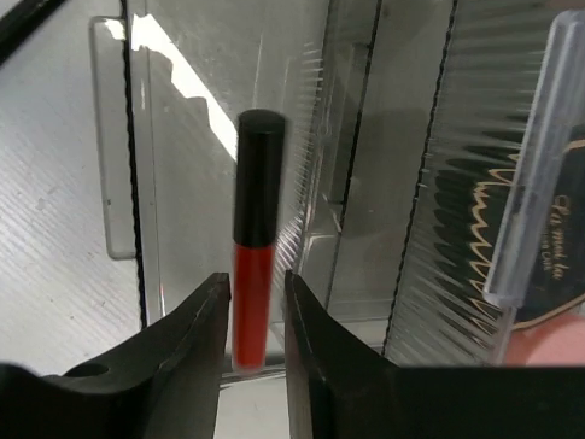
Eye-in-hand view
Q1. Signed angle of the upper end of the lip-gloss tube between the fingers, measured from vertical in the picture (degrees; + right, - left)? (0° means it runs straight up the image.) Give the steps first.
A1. Ends: upper (263, 110); lower (247, 371)
Result: 4

